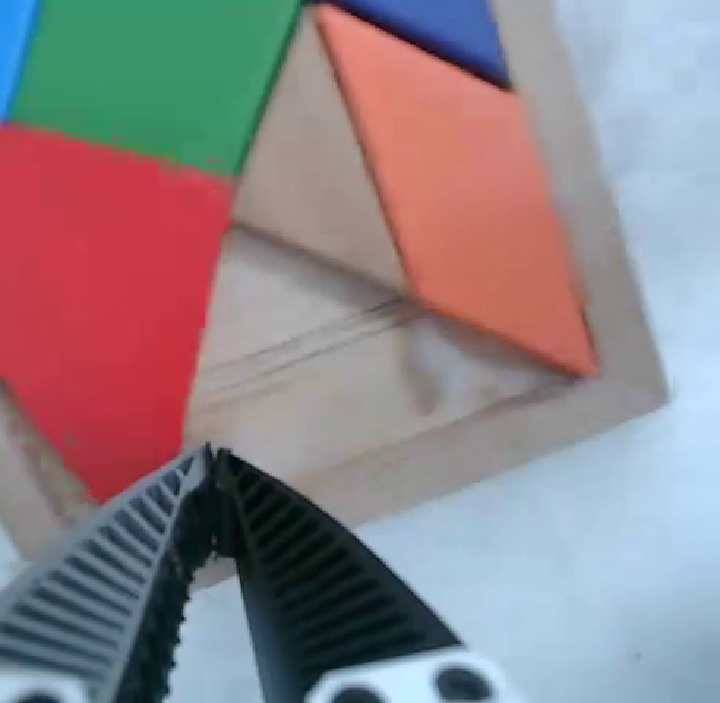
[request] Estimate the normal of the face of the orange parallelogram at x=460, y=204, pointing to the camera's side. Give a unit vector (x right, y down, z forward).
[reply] [0.19, 0.22, -0.96]
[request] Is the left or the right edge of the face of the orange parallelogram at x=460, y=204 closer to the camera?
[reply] left
